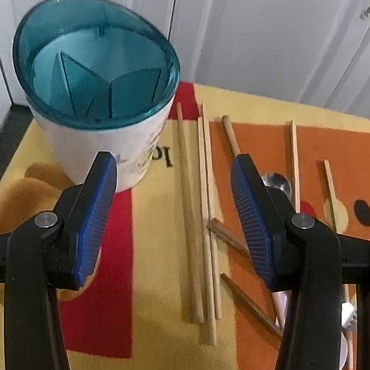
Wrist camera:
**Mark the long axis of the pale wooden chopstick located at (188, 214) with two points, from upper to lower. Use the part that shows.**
(178, 103) and (198, 323)

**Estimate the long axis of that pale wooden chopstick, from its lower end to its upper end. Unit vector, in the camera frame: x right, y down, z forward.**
x=-0.08, y=-0.88, z=0.47

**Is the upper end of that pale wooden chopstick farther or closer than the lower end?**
farther

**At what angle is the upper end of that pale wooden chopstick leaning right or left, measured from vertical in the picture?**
5 deg left

